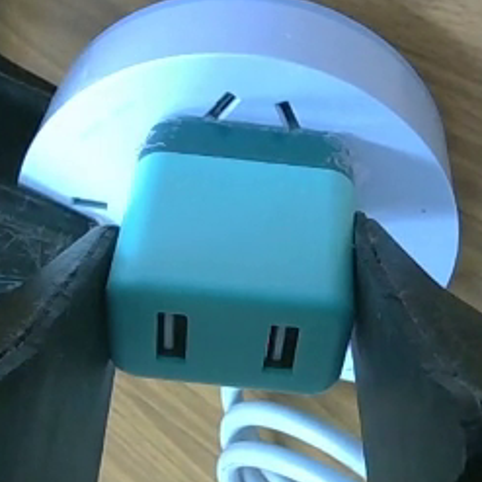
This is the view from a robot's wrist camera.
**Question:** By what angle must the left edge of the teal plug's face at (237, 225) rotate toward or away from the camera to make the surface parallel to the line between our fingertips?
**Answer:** turn it 6° away from the camera

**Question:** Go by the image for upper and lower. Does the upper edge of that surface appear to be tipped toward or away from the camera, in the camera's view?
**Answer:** away

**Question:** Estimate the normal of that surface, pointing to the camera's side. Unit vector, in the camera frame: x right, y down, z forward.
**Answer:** (0.07, -0.62, -0.78)

